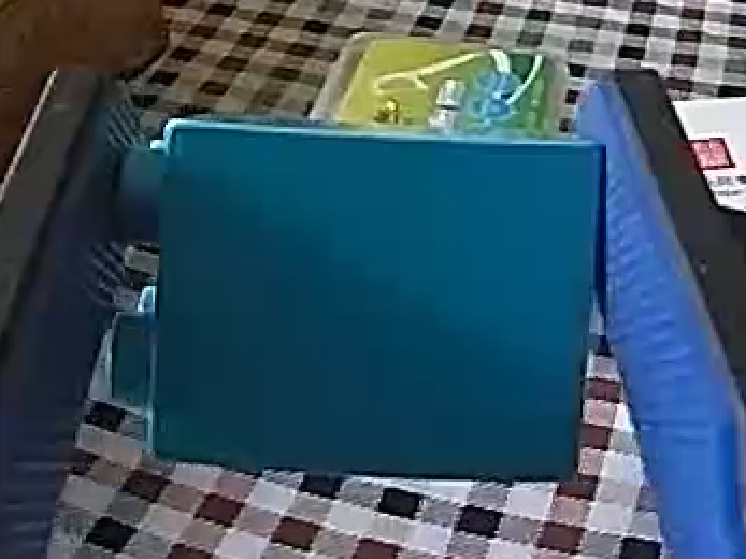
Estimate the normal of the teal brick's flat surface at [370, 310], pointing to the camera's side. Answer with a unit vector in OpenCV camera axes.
[-0.01, 0.25, -0.97]

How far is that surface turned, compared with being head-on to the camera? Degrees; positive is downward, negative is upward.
16

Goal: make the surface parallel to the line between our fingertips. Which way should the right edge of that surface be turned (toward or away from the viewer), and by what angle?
Turn it 2° away from the viewer

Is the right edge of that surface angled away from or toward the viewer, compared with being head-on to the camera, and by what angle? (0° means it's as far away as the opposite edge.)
1° toward the viewer

